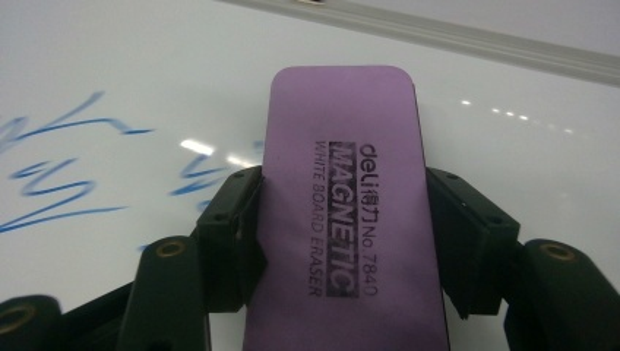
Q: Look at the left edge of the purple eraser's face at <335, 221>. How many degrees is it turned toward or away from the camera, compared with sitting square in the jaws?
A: 3 degrees away
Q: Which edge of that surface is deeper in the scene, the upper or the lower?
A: upper
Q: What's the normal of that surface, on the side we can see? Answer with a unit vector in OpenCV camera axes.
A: x=-0.05, y=-0.35, z=-0.93
